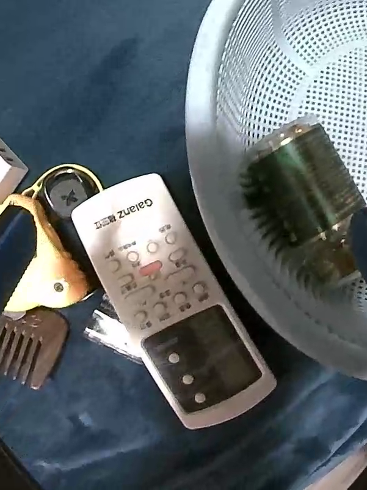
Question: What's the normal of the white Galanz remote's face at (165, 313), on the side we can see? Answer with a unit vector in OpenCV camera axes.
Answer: (0.00, -0.06, -1.00)

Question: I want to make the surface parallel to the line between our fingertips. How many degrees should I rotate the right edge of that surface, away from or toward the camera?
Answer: turn it 1 degree toward the camera

